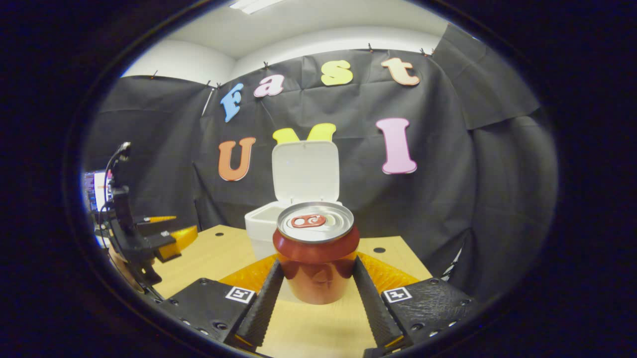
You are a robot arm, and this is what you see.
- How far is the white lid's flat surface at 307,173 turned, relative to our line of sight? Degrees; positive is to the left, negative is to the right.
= 13
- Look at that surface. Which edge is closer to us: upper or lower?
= upper
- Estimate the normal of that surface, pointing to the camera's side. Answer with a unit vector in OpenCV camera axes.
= (-0.16, 0.19, -0.97)
